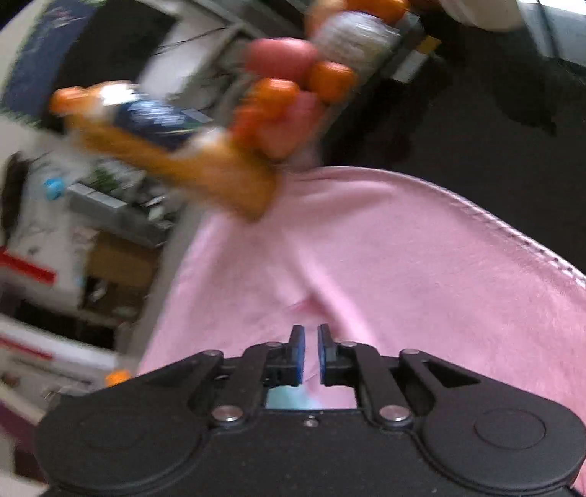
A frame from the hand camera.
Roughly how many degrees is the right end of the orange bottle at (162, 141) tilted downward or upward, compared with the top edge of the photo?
27 deg down
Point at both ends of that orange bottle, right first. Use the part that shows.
(271, 200) and (55, 90)
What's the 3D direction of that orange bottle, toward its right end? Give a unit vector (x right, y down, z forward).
x=0.75, y=0.37, z=0.55
